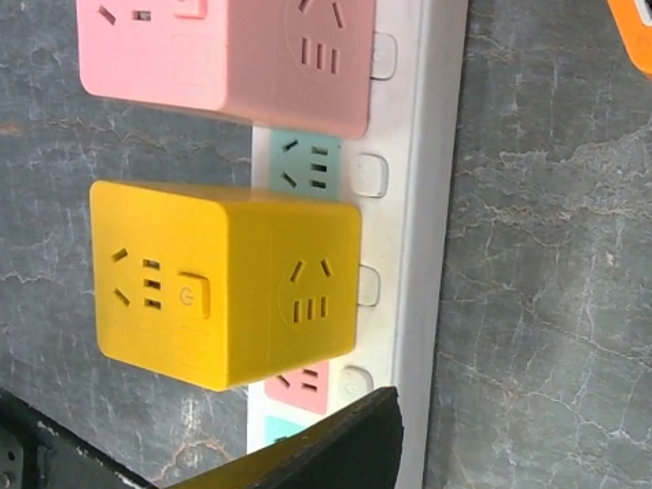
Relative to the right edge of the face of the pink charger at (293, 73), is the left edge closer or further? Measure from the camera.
closer
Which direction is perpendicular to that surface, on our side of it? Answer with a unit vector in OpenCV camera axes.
x=0.72, y=0.16, z=-0.67
